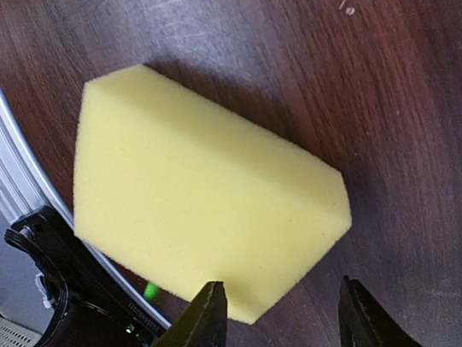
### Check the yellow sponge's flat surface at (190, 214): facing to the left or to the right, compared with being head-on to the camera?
to the left

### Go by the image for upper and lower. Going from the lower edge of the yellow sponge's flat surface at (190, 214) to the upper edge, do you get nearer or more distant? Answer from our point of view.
nearer

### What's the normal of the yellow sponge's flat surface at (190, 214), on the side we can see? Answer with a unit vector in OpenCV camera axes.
(-0.19, 0.48, -0.86)

